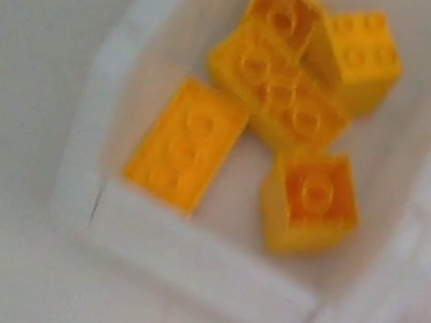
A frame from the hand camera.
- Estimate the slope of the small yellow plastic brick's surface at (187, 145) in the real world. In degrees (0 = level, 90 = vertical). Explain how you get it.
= Normal (right, down, forward): x=0.12, y=-0.40, z=-0.91
Up: x=0.15, y=-0.41, z=-0.90
Result: 2 deg.
